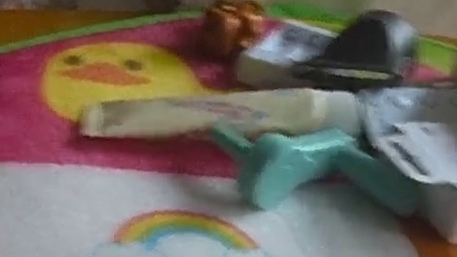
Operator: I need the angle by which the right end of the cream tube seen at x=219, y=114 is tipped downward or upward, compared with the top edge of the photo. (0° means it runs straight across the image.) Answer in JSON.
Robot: {"direction": "up", "degrees": 3}
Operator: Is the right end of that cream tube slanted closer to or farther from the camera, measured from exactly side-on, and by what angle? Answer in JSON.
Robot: {"direction": "farther", "degrees": 4}
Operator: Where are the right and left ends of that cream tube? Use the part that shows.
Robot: x=360, y=108 and x=79, y=123
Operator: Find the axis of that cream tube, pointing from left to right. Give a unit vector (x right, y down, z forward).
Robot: (1.00, -0.05, 0.08)
